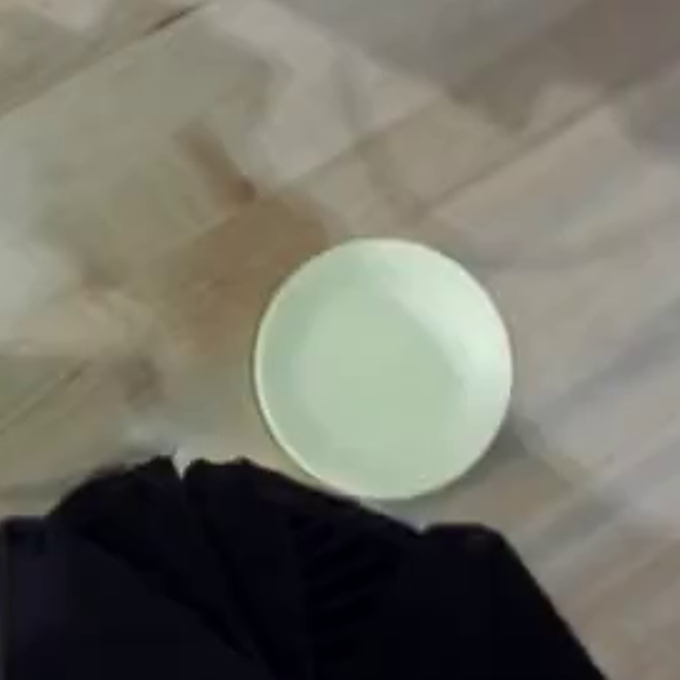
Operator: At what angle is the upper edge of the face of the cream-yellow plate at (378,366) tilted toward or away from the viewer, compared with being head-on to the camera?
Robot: Away by 6°.
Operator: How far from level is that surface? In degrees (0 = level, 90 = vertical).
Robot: 2°.
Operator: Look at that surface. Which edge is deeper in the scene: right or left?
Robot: Right.
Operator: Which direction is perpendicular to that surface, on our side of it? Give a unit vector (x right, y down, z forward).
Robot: (0.39, -0.12, -0.91)
